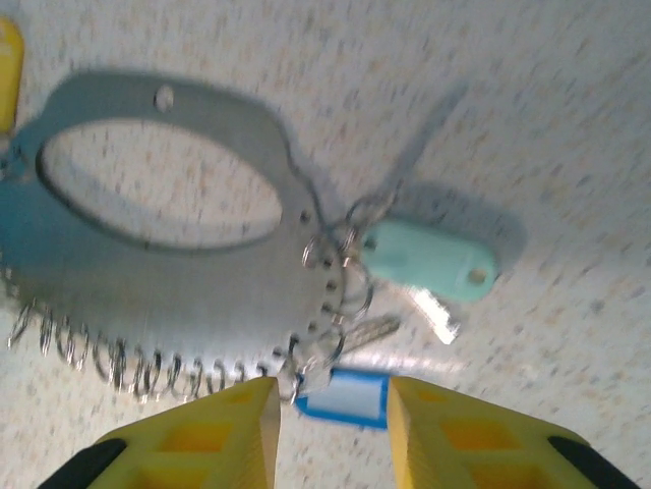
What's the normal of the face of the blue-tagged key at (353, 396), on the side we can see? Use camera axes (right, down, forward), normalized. [-0.24, 0.12, -0.96]
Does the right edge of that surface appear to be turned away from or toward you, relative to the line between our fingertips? Toward me.
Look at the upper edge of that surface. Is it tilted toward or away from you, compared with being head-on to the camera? Toward me.
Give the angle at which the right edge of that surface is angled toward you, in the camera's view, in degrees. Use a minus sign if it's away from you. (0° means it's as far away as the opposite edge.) 12
